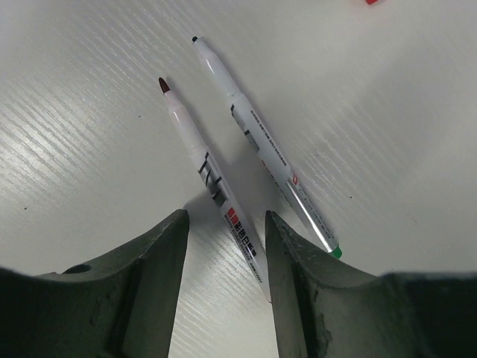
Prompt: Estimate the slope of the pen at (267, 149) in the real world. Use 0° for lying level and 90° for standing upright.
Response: 1°.

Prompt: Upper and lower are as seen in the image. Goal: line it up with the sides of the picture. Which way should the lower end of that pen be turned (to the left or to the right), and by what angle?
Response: Turn it 33° left.

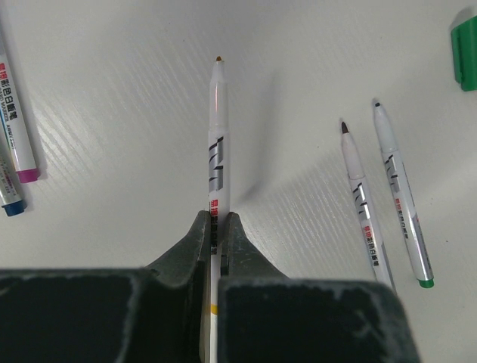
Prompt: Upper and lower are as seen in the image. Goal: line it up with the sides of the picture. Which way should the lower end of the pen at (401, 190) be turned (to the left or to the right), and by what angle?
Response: Turn it 15° left.

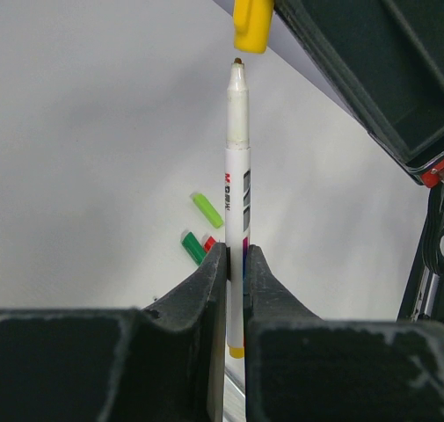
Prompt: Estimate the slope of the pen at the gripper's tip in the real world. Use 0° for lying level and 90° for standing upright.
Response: 40°.

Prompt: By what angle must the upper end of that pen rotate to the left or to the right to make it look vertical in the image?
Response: Turn it 1° left.

